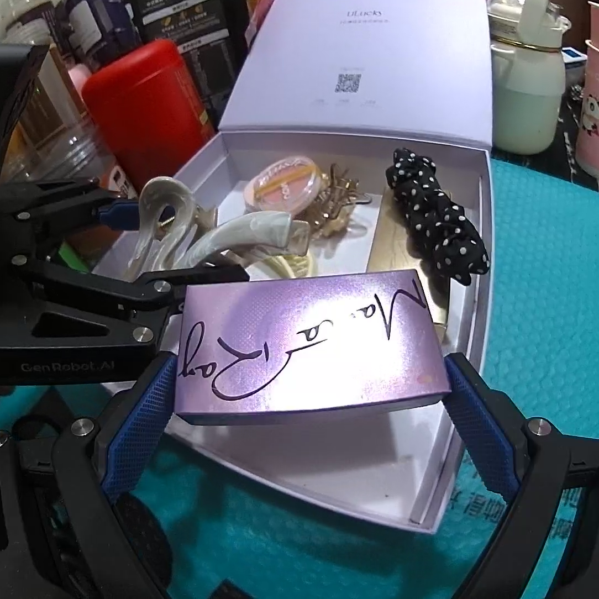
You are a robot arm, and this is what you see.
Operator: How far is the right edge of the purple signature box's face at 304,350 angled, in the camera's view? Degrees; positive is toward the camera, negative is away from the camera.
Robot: 3
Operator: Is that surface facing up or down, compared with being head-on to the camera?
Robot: up
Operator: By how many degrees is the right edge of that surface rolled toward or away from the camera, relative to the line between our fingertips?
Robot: toward by 2°
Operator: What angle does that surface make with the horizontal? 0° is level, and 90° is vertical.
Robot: 9°
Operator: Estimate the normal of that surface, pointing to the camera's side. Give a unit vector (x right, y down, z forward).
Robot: (-0.06, -0.52, -0.85)
